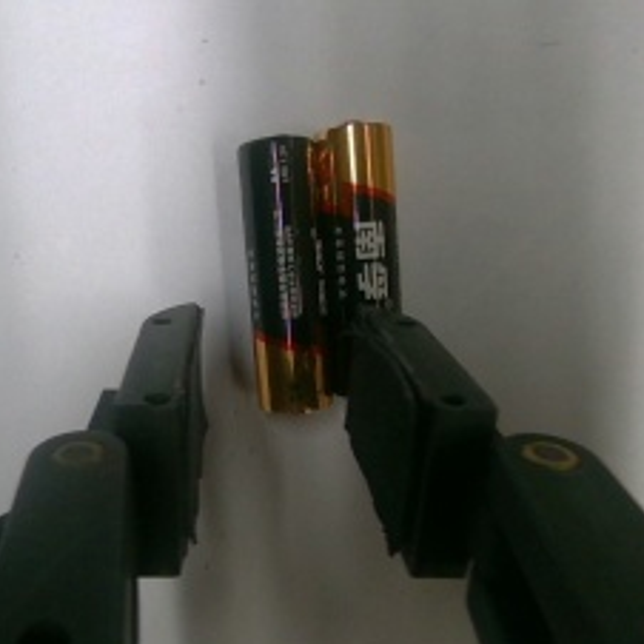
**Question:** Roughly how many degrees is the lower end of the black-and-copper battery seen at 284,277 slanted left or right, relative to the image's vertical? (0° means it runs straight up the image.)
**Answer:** right by 4°

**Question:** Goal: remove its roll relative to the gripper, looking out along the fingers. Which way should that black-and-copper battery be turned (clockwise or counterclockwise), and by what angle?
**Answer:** turn it clockwise by 5°

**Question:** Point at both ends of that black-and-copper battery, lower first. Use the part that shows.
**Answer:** 292,412 and 275,137

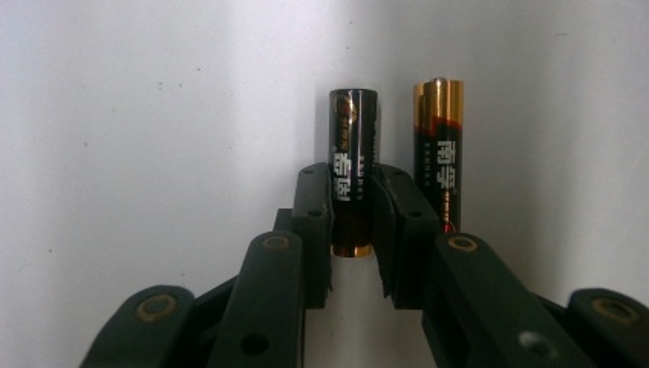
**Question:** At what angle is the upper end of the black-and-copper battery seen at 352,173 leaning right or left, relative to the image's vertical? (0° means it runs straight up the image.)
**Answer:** right by 1°

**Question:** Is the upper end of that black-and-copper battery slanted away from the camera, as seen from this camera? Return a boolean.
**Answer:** false

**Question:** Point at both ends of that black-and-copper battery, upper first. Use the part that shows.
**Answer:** 353,89 and 351,257

